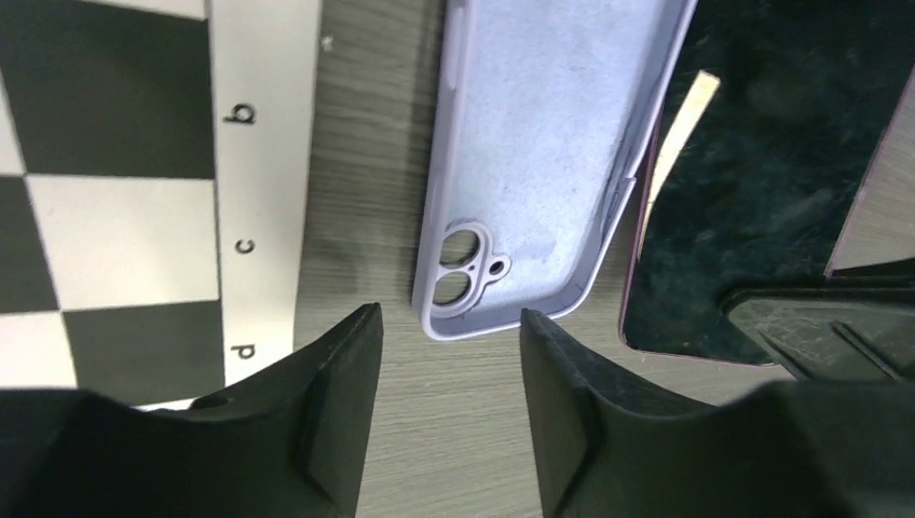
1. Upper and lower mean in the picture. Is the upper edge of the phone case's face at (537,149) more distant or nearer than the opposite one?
nearer
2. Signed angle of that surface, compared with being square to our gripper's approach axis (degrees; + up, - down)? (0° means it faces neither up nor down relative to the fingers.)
15
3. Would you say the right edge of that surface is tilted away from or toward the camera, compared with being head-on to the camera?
away
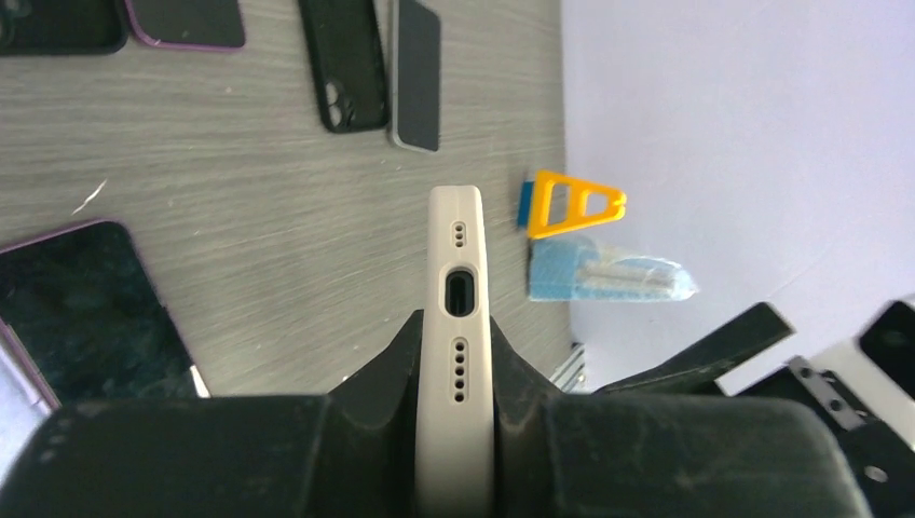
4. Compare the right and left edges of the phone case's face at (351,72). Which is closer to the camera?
left
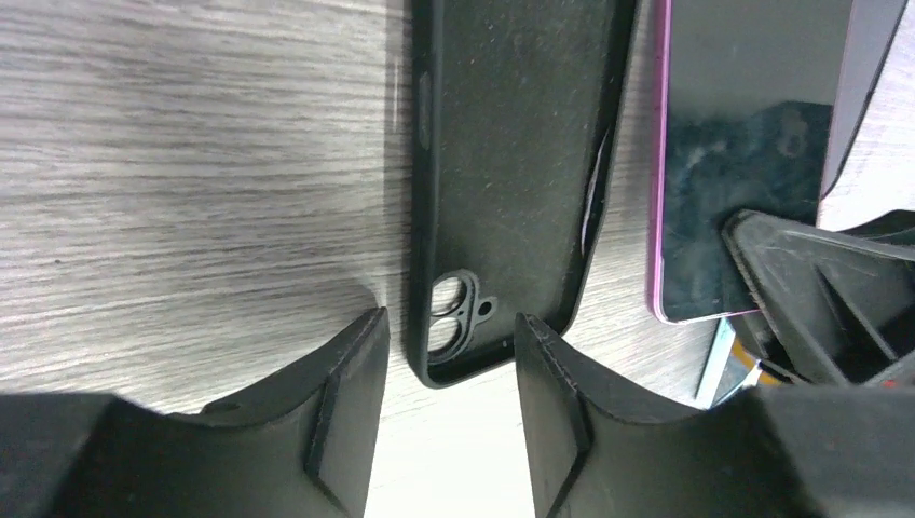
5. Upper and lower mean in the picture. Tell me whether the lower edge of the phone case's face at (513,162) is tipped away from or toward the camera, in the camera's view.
away
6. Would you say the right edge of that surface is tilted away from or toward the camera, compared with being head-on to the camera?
away
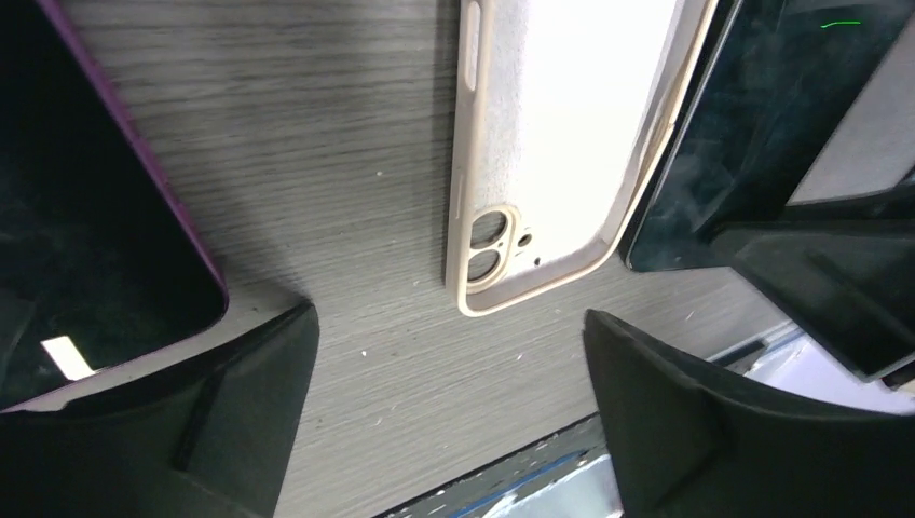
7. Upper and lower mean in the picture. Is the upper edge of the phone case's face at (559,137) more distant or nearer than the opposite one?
nearer
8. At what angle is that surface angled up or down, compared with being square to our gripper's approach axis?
5 deg up
